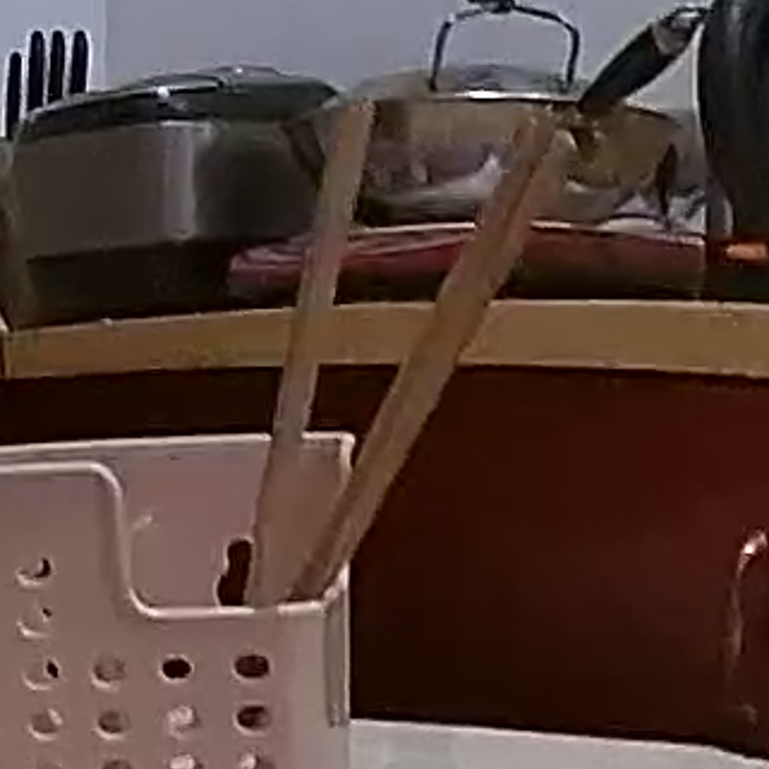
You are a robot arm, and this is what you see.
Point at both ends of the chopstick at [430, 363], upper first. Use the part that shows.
[565, 118] and [301, 614]
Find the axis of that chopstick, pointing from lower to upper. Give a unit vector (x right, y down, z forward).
(0.44, -0.88, -0.16)
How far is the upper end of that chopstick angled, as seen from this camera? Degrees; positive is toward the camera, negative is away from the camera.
8
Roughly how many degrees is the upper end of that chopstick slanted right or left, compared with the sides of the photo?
28 deg right
